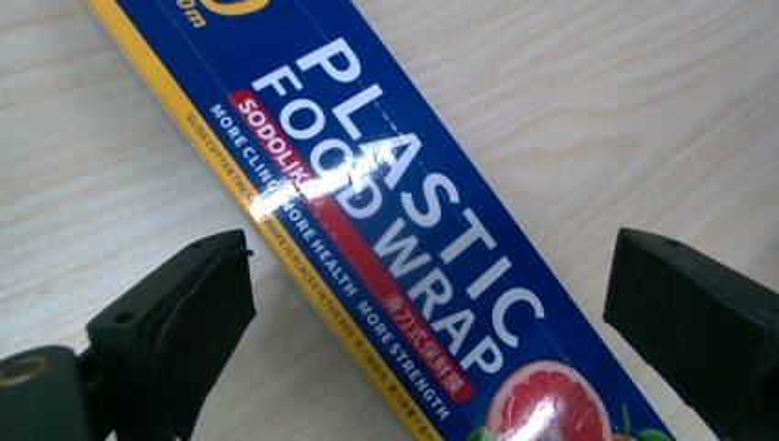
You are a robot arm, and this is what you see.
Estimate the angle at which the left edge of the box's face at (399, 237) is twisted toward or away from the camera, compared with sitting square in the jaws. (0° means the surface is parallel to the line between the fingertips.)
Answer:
12 degrees toward the camera
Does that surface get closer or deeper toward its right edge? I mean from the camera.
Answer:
deeper
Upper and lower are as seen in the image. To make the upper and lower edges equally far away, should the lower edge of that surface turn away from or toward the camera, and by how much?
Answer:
turn it 6 degrees away from the camera
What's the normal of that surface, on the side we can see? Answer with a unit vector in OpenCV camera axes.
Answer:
x=0.21, y=-0.15, z=-0.97
